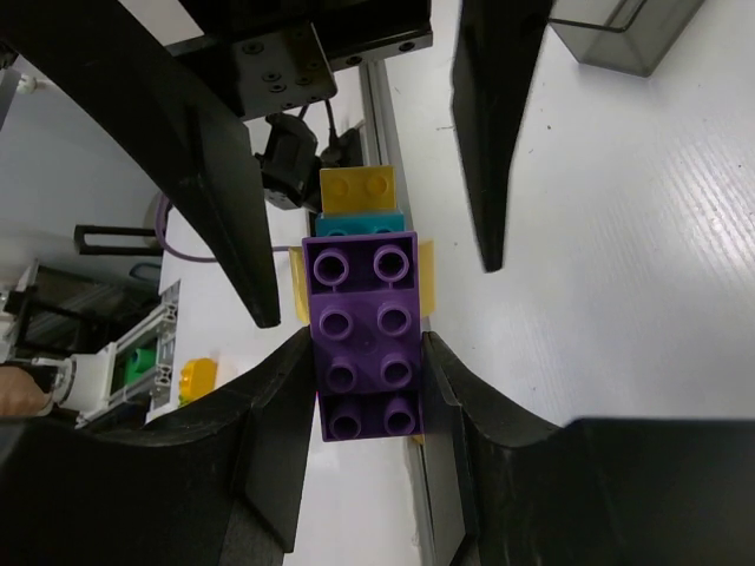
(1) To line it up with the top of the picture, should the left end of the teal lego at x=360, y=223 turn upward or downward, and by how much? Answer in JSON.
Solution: {"turn": "up", "degrees": 4}
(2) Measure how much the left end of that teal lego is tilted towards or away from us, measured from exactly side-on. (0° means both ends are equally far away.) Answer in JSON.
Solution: {"direction": "towards", "degrees": 7}
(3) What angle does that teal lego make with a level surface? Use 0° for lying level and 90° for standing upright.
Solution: 48 degrees
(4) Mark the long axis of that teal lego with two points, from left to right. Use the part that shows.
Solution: x=315, y=226 and x=404, y=221
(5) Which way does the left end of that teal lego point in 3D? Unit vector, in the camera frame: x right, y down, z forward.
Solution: (-0.99, 0.08, -0.14)
